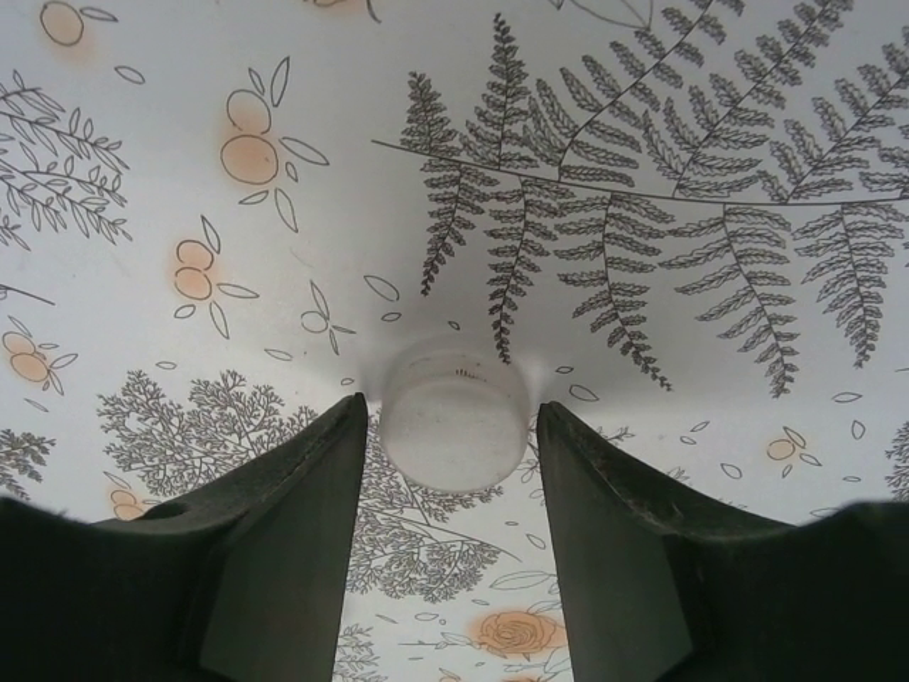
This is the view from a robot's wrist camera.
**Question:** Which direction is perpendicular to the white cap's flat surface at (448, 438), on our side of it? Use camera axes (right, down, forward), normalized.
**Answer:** [0.00, 0.45, -0.89]

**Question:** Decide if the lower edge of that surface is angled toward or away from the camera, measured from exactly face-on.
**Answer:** away

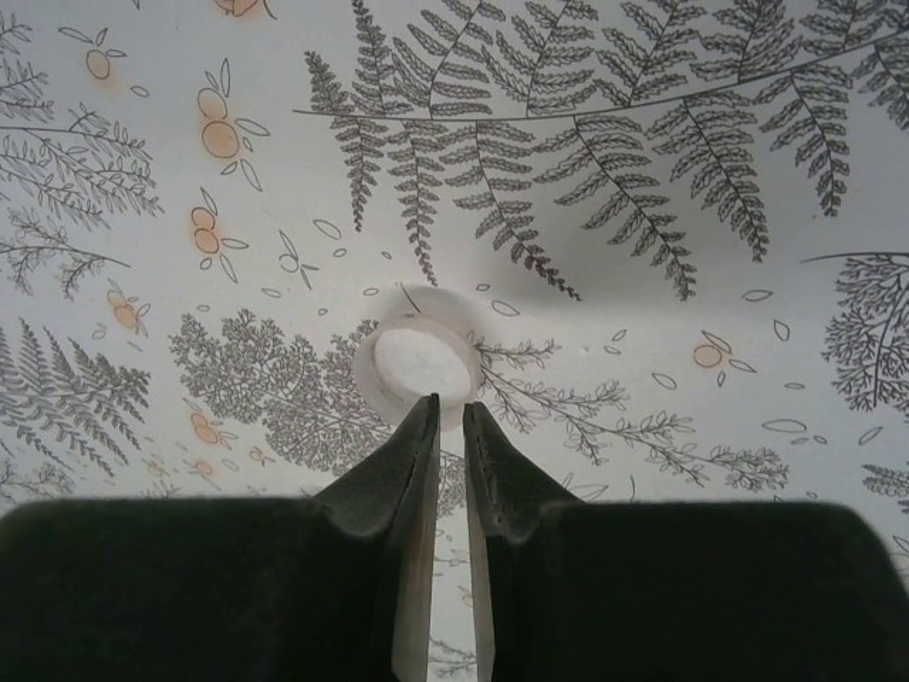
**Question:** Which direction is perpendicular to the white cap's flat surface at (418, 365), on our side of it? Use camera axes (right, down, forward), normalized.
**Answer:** [-0.30, 0.50, -0.81]

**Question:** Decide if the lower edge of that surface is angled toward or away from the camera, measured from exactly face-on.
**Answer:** away

